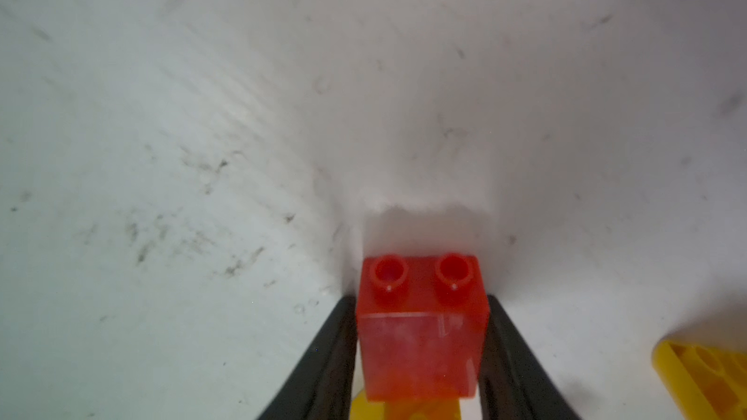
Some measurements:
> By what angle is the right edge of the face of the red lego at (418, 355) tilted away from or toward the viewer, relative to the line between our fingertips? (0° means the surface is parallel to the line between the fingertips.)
0 degrees.
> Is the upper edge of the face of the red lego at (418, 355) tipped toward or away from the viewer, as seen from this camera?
Toward the viewer.
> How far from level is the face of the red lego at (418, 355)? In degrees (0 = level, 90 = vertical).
4 degrees.
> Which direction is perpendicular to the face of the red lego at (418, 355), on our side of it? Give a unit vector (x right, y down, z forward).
(-0.10, 0.59, -0.80)
